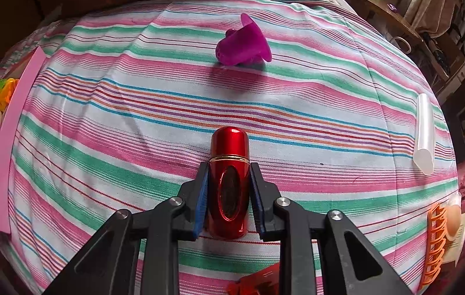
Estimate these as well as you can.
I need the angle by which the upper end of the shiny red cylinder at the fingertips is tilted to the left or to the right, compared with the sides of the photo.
1 degree right
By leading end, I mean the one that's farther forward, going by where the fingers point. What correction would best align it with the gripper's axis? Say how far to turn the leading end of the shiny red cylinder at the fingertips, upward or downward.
turn it 51 degrees down
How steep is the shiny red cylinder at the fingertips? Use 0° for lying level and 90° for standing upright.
4 degrees
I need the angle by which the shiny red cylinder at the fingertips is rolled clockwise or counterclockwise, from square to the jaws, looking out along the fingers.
1 degree CW
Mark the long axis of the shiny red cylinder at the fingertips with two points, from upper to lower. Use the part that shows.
(230, 126) and (227, 239)
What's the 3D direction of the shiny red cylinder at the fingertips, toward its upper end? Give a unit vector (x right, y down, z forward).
(0.01, -0.96, 0.27)
